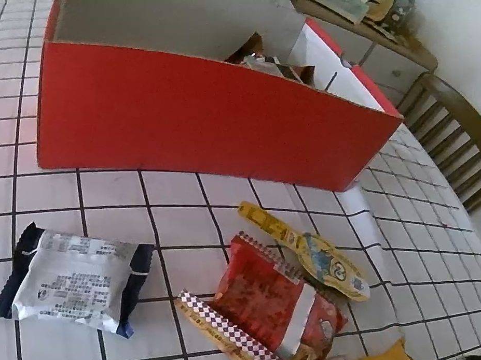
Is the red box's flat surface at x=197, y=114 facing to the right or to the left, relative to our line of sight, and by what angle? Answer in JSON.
{"direction": "right", "degrees": 13}
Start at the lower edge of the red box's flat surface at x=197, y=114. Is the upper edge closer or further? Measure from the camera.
closer
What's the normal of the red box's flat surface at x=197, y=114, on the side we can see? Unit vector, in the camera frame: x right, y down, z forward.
[0.22, 0.76, -0.61]
